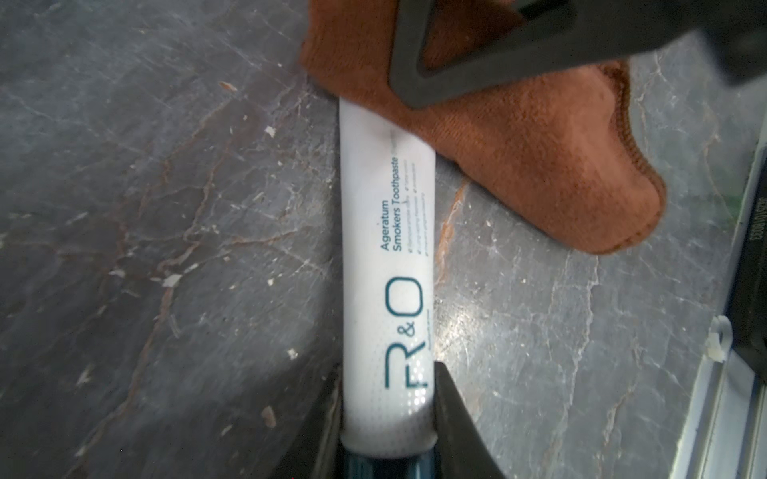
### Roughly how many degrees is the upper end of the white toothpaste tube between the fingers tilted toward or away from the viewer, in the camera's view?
26° away

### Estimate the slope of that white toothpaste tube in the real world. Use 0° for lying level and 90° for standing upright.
9°

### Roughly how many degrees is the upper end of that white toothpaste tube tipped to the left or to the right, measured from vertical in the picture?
1° right

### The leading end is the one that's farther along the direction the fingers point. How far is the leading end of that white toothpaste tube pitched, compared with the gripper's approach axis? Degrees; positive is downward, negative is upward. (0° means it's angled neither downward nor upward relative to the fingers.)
-38

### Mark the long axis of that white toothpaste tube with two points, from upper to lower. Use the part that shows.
(392,98) and (384,458)

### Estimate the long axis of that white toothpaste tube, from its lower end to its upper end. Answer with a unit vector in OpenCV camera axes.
x=0.03, y=-0.92, z=0.40

